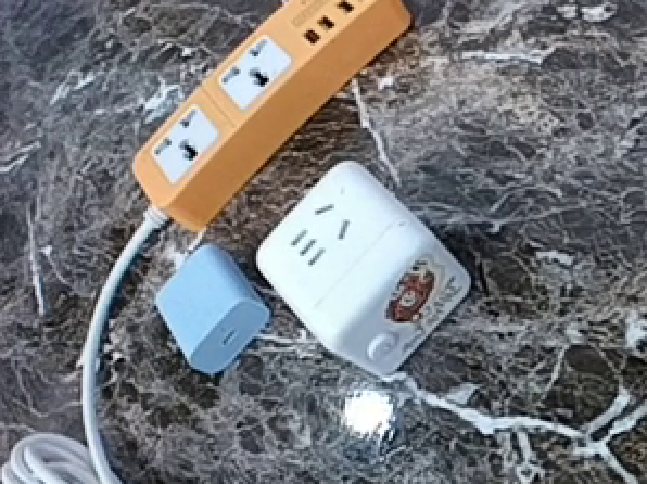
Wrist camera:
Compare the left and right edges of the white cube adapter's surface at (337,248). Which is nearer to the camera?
Right.
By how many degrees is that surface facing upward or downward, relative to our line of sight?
25° up.
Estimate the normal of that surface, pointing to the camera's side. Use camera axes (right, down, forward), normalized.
[-0.48, -0.38, -0.79]
